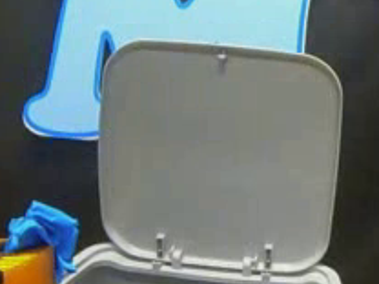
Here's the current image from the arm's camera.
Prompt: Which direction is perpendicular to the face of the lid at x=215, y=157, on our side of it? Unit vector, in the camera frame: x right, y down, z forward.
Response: (-0.18, 0.22, -0.96)

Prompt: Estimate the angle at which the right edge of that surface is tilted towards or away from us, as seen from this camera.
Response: 8° towards

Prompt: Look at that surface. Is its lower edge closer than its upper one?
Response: nope

